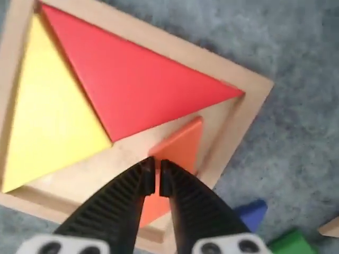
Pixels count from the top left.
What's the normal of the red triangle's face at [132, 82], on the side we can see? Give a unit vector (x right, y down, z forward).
x=0.00, y=0.33, z=-0.94
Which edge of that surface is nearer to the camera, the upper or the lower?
Upper
